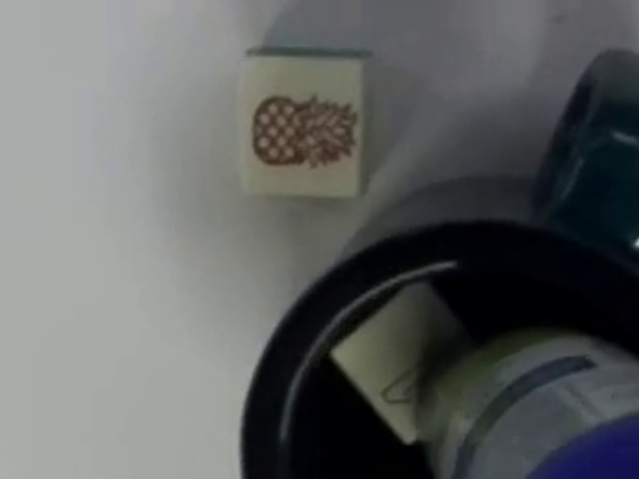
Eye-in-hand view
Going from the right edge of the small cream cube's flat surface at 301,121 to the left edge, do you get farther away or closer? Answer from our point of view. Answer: farther away
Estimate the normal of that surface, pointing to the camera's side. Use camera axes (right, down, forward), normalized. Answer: [-0.17, 0.20, -0.97]
